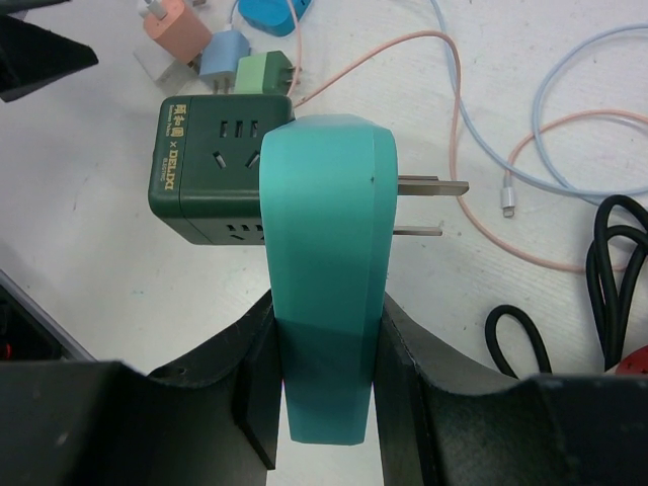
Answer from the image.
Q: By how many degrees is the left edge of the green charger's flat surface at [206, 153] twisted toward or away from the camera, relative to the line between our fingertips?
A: 3 degrees away.
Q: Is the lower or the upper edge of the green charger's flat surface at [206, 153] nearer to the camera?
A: Lower.
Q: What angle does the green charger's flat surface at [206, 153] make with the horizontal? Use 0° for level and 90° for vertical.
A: 19 degrees.
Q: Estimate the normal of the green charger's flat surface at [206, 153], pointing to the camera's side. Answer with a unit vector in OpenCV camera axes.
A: x=-0.07, y=-0.27, z=-0.96
